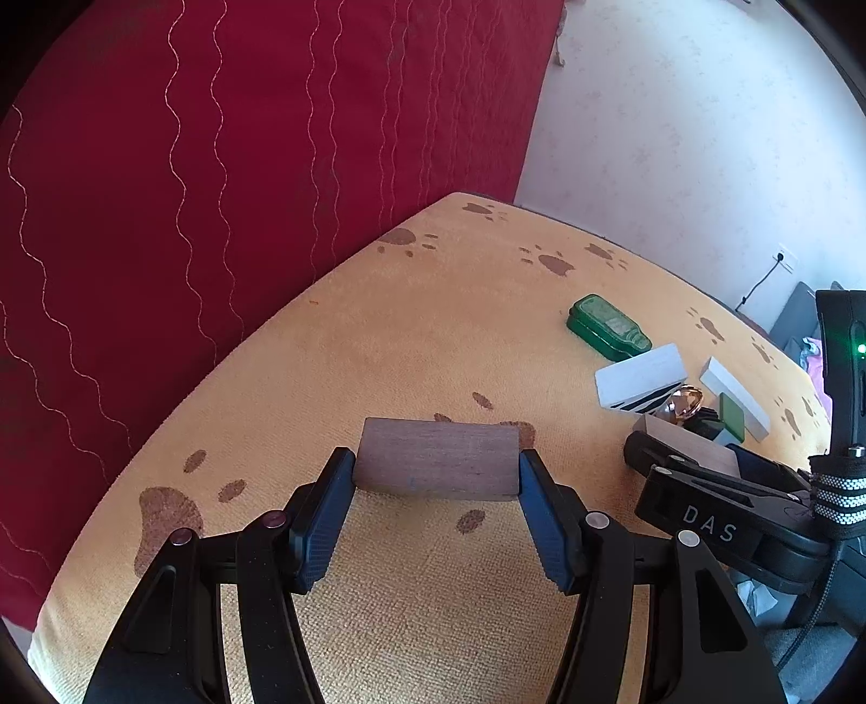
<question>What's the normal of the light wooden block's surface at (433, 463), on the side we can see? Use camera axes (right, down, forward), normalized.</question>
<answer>x=-0.03, y=-0.62, z=-0.78</answer>
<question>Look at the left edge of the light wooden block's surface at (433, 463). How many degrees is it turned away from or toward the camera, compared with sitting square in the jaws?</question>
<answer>2 degrees away.</answer>
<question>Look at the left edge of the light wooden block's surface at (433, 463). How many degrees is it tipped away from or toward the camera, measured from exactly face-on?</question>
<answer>2 degrees away.</answer>
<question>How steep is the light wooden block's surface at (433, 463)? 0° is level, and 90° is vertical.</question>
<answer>14 degrees.</answer>
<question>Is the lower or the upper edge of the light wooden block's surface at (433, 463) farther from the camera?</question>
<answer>Upper.</answer>
